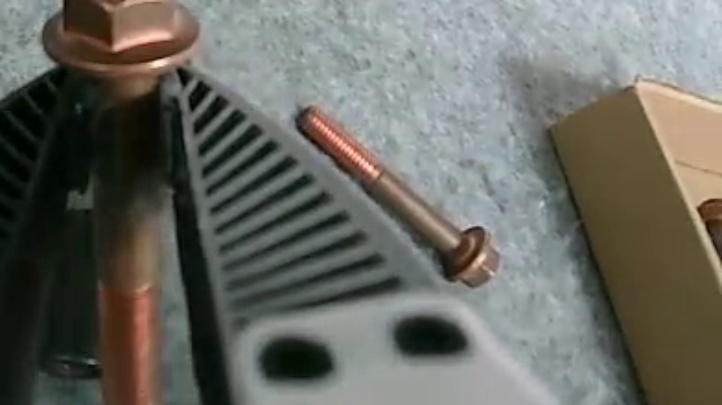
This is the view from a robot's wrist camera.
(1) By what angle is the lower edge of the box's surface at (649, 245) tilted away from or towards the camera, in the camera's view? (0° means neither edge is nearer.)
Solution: towards the camera by 5°
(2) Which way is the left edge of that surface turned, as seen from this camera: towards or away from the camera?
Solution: away from the camera
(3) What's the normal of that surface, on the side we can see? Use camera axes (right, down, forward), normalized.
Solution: x=-0.75, y=-0.11, z=-0.66
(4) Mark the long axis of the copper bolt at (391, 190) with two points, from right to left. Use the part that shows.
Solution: (492, 277) and (300, 112)
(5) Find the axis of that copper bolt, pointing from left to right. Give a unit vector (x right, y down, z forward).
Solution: x=0.73, y=0.62, z=0.29
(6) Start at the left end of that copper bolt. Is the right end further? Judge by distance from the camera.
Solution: yes
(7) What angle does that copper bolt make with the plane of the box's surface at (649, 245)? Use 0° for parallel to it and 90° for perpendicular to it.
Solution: 53°
